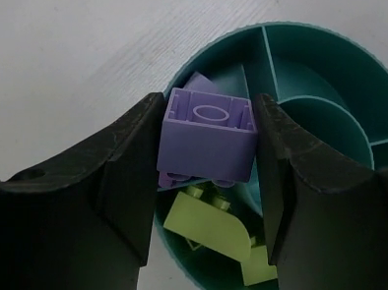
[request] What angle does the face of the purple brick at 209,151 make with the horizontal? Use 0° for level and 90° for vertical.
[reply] 28°
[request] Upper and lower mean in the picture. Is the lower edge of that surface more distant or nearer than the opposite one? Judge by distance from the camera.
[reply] more distant
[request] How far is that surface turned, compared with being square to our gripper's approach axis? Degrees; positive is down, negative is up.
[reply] -38
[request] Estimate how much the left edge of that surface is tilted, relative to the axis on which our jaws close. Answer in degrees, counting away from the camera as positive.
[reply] 4
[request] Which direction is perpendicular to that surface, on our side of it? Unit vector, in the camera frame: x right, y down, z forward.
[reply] (-0.13, 0.43, -0.89)
